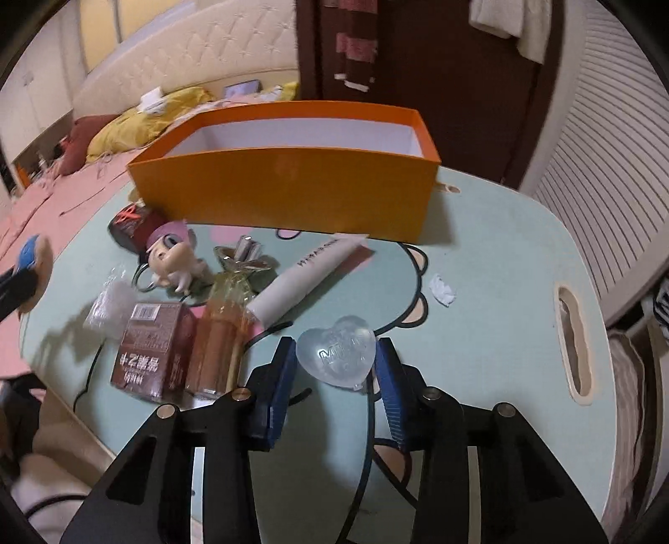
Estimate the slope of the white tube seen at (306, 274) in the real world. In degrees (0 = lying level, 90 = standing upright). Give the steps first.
Ends: left (254, 318); right (359, 231)
Axis, right to left (right, down, forward): [-0.65, 0.57, -0.50]
Up: [-0.01, -0.64, -0.77]
Result: 2°.
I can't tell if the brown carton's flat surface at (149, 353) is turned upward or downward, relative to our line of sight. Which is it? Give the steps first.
Normal (right, down, forward): [0.03, -0.63, -0.78]
Result: Upward.
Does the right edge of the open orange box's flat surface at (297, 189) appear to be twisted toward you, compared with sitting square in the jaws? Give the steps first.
Normal (right, down, forward): [-0.18, 0.78, -0.60]
Line between the fingertips: [1.00, 0.00, 0.01]
Result: Yes.
